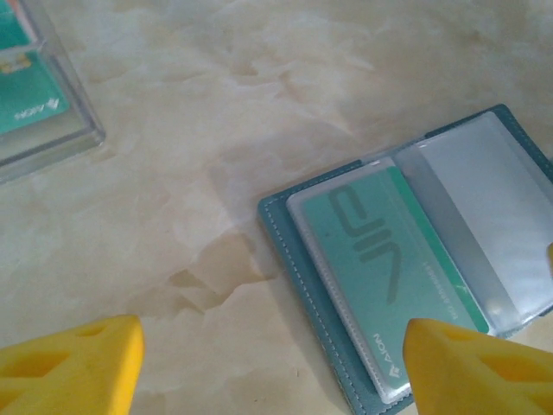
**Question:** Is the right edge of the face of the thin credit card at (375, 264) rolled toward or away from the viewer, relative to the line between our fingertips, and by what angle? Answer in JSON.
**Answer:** {"direction": "away", "degrees": 8}

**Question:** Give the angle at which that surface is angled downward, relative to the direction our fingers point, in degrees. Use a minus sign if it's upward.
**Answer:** -45

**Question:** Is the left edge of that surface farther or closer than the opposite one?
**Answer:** closer

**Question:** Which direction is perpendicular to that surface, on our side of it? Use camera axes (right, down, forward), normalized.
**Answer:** [0.15, -0.33, -0.93]

